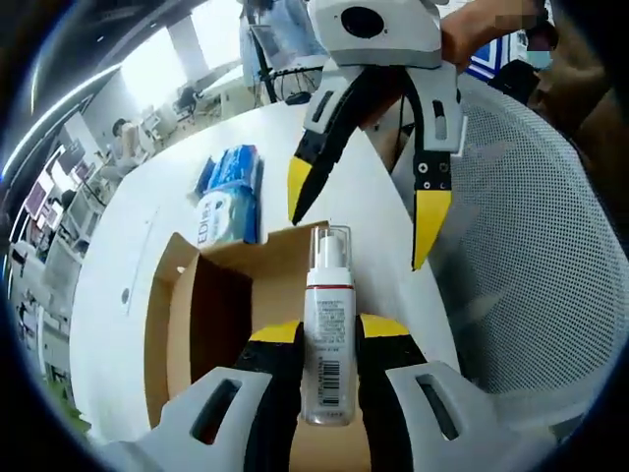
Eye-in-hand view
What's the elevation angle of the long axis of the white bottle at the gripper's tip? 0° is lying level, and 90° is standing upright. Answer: 1°
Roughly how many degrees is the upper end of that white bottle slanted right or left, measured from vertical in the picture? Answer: 0°
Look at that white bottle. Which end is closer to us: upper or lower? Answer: The lower end
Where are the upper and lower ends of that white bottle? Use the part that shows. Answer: <329, 226> and <329, 425>
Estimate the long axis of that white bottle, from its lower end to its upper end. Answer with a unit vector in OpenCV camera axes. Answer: (0.03, -0.85, 0.53)
